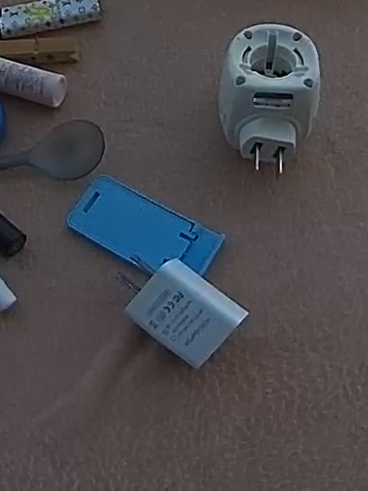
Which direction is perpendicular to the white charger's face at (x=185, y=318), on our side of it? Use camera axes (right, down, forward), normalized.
(-0.28, 0.12, -0.95)

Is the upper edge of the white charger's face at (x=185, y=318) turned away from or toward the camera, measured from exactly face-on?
toward

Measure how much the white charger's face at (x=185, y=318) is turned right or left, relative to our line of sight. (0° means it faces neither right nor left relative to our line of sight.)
16° left

